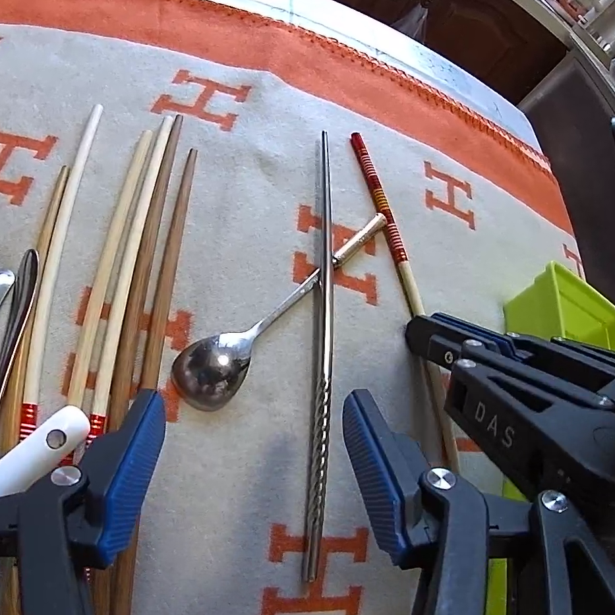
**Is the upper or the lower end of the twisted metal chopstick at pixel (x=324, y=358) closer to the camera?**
the lower end

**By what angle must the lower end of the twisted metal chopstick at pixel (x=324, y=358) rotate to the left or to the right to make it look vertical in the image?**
turn it to the right by 2 deg

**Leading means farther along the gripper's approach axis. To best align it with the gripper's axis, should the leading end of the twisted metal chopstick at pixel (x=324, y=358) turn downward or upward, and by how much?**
turn it downward by 51 deg

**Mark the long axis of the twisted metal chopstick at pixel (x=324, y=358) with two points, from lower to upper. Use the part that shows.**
(x=307, y=583) and (x=324, y=130)

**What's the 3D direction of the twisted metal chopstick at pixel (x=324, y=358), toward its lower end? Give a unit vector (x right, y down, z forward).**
(-0.04, 0.92, -0.38)

